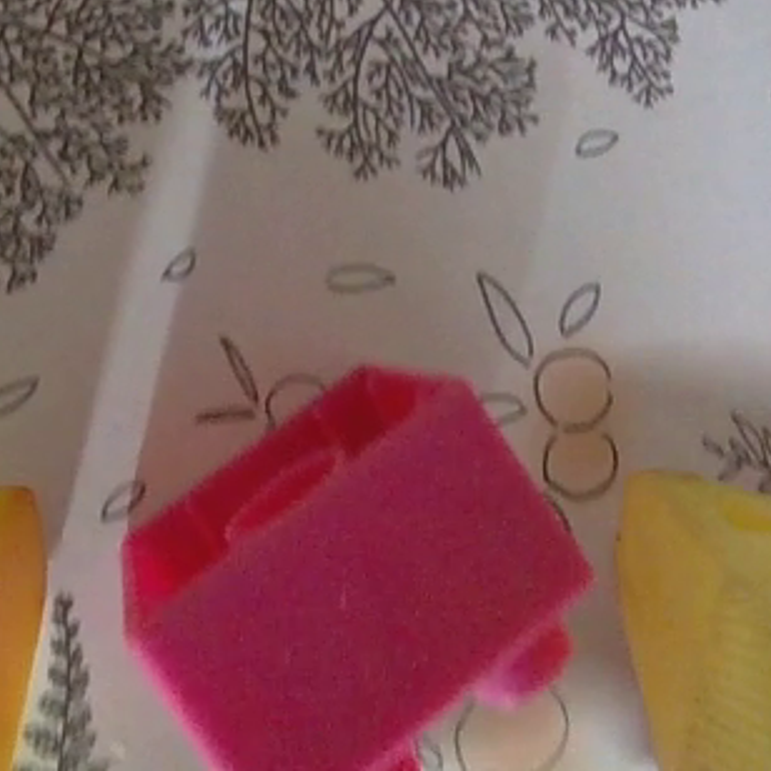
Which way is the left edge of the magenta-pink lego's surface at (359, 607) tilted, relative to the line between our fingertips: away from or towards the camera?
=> Towards.
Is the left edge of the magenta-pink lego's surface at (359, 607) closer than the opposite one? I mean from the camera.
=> Yes.
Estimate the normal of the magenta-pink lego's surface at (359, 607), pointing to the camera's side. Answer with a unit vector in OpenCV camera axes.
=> [0.20, 0.00, -0.98]
